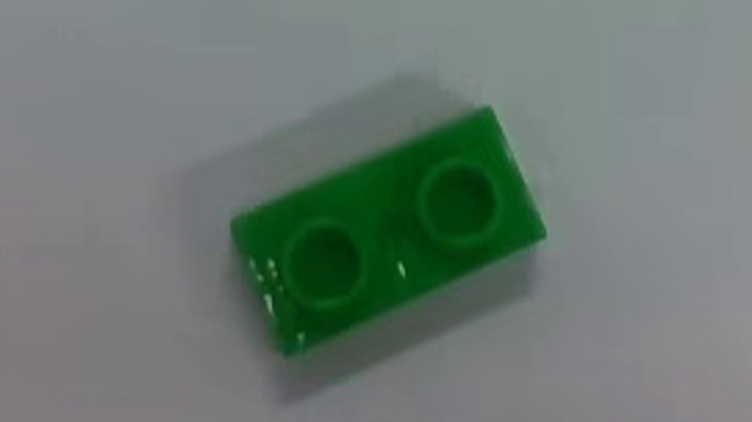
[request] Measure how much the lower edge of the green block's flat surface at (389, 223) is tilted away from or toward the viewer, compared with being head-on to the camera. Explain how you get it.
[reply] Normal (right, down, forward): [-0.04, -0.11, -0.99]
Result: 6° toward
